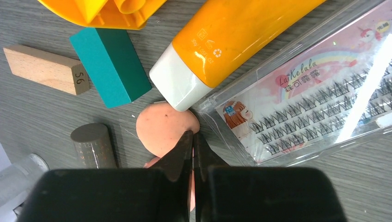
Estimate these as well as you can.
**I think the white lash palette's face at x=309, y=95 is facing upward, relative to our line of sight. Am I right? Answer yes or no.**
no

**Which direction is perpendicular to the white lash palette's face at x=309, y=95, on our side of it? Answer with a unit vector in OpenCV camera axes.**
(-0.35, 0.45, -0.82)

